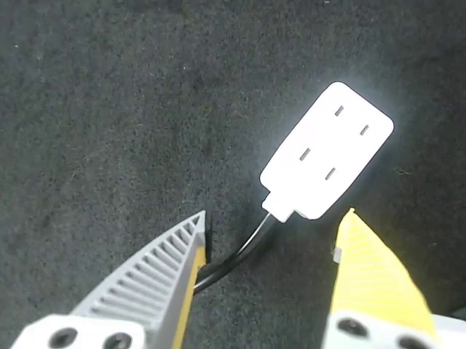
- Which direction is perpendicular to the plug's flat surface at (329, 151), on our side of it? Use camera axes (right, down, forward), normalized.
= [-0.07, -0.04, -1.00]
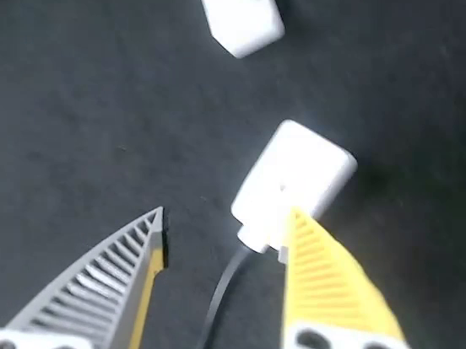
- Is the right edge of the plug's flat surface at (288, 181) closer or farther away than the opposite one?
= Closer.
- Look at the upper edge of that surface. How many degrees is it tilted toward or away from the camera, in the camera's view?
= 5 degrees away.
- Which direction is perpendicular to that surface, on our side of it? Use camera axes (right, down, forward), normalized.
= [-0.42, -0.10, -0.90]
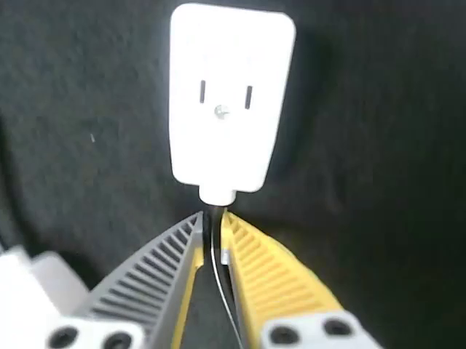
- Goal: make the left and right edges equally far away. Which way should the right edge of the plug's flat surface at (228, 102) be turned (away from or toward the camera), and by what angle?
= Turn it 4 degrees away from the camera.
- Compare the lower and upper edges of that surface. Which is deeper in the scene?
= Lower.
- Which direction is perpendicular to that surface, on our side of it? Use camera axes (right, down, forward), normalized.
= [-0.06, 0.40, -0.91]
